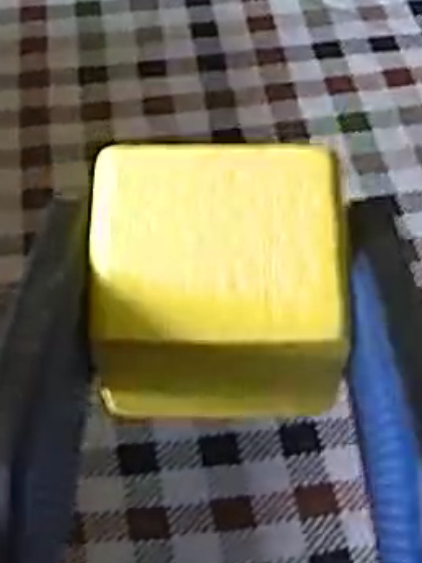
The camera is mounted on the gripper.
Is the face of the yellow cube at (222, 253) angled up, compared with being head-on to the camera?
Yes.
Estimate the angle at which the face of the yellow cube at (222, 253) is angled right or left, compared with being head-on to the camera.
Left by 1°.
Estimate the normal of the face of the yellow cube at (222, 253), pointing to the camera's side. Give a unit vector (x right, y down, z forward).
x=-0.03, y=-0.35, z=-0.94
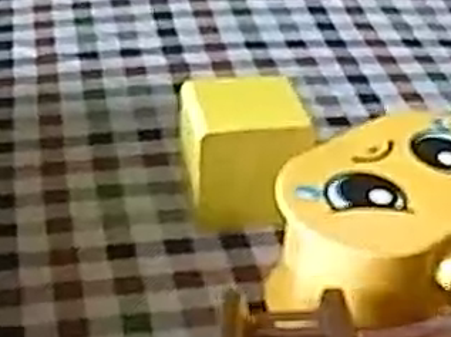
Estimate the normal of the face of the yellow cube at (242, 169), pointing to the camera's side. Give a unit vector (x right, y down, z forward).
x=0.14, y=0.50, z=-0.86
